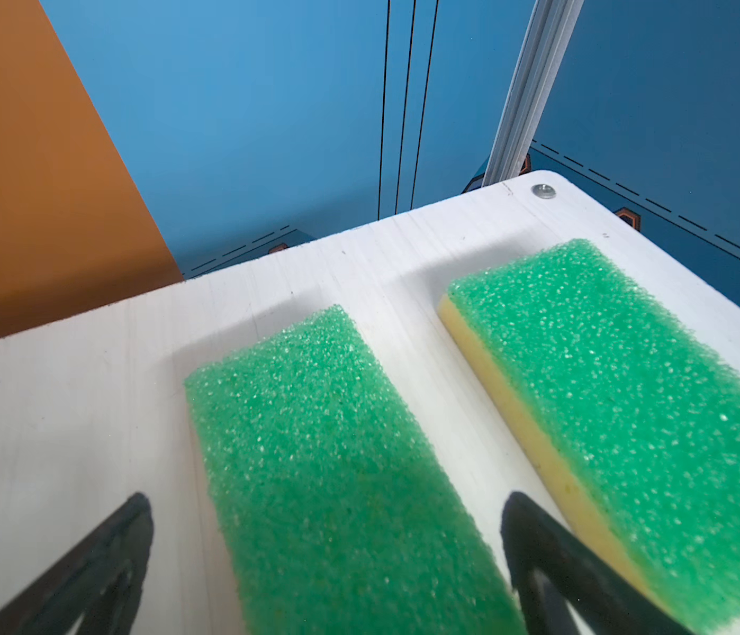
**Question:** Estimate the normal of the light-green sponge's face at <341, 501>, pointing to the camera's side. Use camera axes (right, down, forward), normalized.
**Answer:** (-0.01, -0.59, -0.81)

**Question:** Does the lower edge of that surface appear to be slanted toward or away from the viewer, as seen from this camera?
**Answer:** Toward.

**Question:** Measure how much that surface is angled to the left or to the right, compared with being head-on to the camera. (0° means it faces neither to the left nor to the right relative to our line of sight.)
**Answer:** 4° left.

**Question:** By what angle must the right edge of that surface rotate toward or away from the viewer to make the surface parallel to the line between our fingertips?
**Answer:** Turn it 6° away from the viewer.

